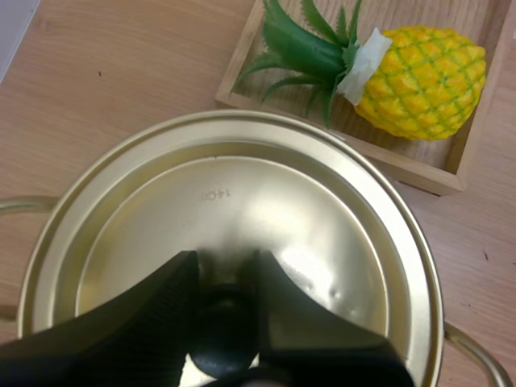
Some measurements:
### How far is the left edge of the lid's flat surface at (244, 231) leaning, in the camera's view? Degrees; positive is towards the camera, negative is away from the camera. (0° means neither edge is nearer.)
-4

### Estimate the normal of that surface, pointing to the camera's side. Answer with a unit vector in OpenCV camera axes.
(-0.02, -0.10, -0.99)

